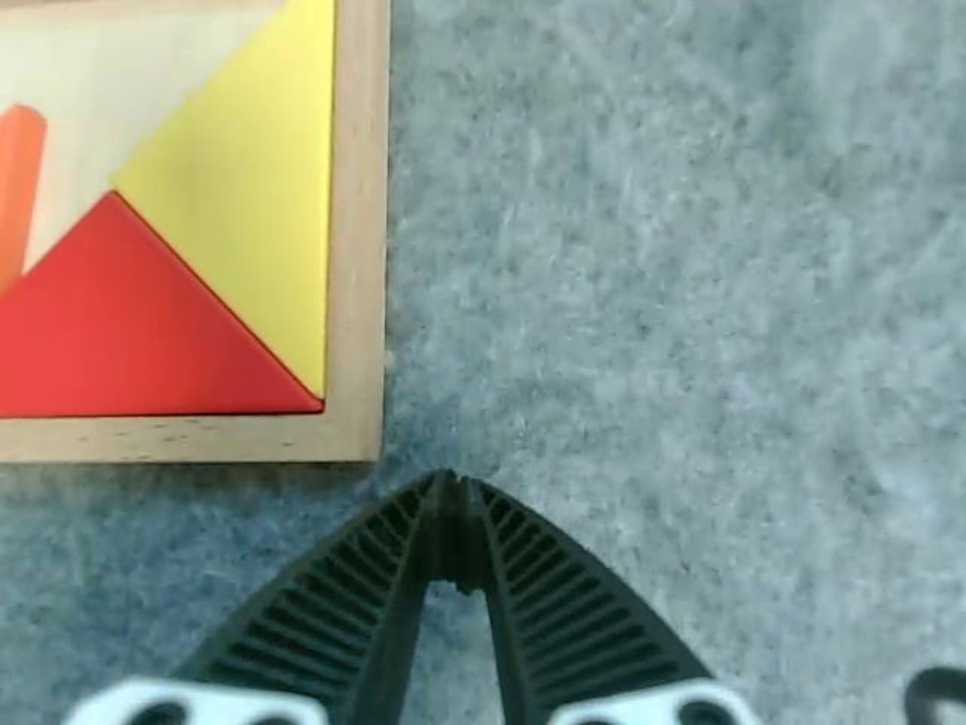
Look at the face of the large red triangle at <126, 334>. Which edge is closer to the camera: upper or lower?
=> The lower edge
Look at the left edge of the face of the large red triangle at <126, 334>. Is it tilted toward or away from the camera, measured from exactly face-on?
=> Away from the camera
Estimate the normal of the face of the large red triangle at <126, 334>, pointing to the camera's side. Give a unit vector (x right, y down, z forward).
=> x=-0.13, y=-0.14, z=-0.98
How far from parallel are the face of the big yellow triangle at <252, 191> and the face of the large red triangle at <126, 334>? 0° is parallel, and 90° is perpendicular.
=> 2°
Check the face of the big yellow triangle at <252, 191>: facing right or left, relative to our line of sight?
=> Left
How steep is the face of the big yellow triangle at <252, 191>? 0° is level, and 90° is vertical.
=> 1°
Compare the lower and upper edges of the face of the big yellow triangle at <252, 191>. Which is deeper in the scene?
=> The upper edge
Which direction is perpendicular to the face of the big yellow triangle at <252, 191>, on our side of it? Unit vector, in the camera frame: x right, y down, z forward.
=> x=-0.10, y=-0.16, z=-0.98
